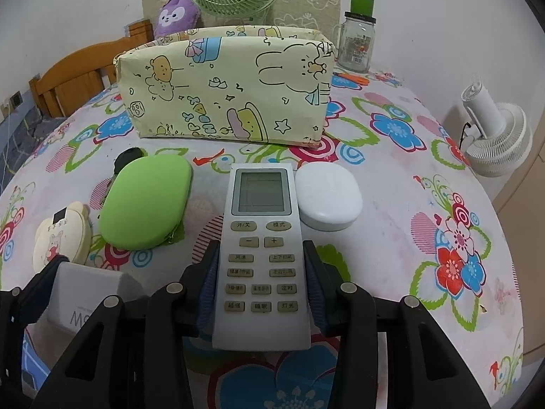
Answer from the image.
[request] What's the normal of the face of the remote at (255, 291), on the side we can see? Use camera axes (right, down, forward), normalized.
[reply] (-0.03, -0.58, -0.82)
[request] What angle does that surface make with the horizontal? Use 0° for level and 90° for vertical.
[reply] 5°
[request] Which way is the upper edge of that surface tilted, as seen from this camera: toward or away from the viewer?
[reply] Away
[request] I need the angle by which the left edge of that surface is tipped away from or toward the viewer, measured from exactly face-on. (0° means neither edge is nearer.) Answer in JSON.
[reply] {"direction": "away", "degrees": 6}
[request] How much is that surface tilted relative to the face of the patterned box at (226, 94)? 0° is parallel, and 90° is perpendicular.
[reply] 88°
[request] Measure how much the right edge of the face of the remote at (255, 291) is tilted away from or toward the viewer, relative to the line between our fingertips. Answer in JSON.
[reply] {"direction": "toward", "degrees": 4}
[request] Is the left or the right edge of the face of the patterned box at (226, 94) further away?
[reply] The left edge
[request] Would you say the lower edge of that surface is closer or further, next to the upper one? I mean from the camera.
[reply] Further
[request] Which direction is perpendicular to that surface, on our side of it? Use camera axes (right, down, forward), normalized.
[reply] (-0.13, 0.79, -0.61)
